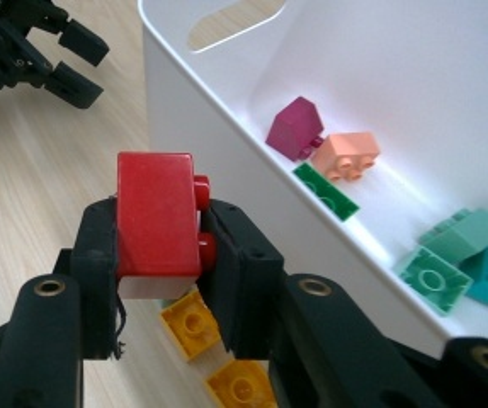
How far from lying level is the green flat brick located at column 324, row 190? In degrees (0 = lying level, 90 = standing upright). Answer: 7°
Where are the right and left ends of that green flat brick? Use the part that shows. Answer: column 351, row 216 and column 298, row 165
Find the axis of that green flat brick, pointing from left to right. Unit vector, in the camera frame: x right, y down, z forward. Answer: (0.66, 0.74, -0.13)
